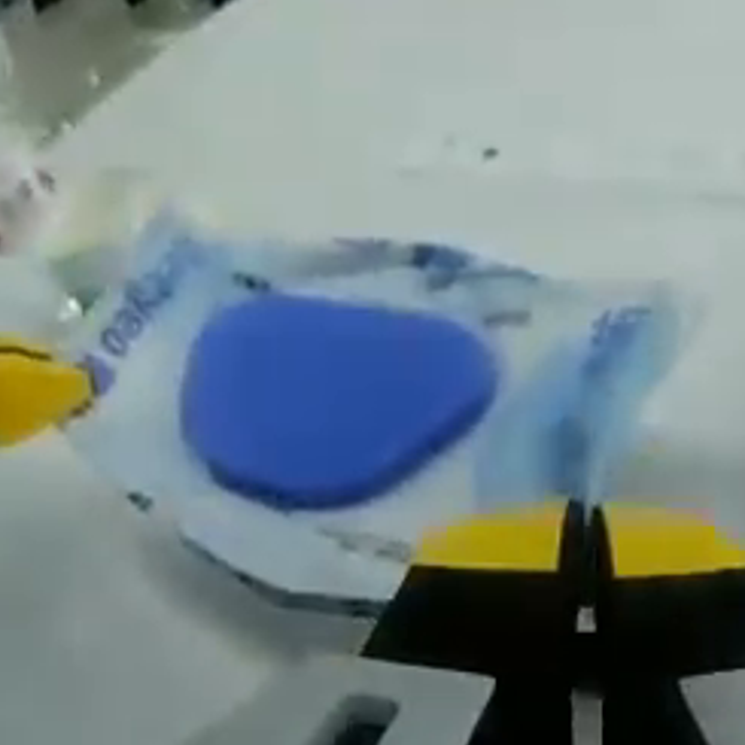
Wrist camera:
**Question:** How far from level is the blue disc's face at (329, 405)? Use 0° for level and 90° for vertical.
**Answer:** 5°.

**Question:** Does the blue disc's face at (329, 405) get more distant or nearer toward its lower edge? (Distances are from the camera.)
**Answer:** Nearer.

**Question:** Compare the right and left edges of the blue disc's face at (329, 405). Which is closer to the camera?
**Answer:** The right edge.

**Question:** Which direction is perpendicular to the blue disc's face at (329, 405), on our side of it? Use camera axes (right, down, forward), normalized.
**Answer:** x=-0.41, y=-0.57, z=-0.71

